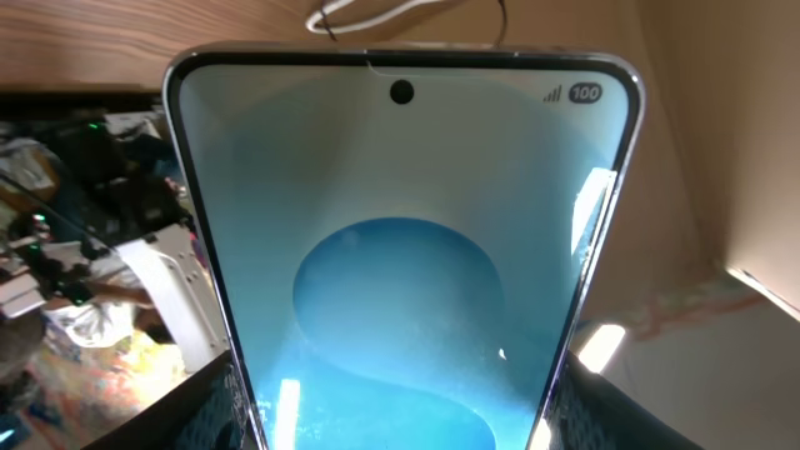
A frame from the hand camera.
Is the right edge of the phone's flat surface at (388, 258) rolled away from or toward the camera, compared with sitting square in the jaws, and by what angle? 1° away from the camera
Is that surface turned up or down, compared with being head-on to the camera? down
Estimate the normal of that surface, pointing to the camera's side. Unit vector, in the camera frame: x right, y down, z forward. [0.01, 0.43, -0.90]
